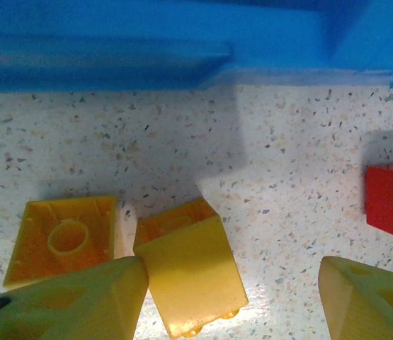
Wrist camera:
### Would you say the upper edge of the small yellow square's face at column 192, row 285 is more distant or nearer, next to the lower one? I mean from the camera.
nearer

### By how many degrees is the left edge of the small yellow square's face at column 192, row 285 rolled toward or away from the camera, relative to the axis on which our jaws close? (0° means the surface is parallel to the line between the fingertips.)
toward by 14°

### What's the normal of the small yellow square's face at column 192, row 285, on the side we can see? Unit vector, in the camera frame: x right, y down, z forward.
(0.11, 0.10, -0.99)

